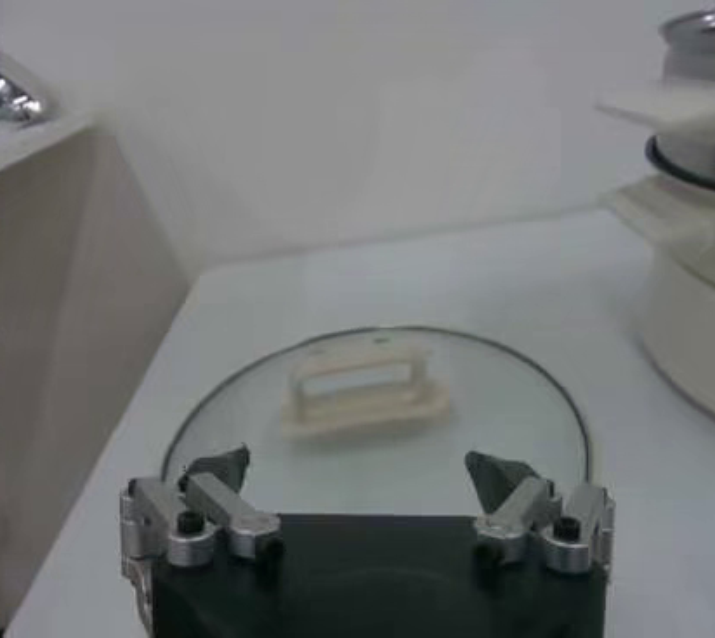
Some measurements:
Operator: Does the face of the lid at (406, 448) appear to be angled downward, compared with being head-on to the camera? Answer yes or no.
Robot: no
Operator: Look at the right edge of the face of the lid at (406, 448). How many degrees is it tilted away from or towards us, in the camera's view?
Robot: 6 degrees towards
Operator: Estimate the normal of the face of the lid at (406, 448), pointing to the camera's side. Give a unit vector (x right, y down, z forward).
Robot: (-0.13, -0.85, -0.51)
